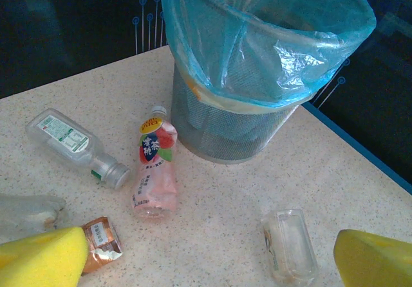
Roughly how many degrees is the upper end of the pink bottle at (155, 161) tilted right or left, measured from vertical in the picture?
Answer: 2 degrees right
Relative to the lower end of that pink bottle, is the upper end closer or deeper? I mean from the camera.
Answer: Deeper
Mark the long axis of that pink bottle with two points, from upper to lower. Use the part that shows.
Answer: (158, 106) and (153, 217)
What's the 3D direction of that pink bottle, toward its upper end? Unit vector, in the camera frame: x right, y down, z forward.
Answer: x=-0.08, y=-0.82, z=0.57
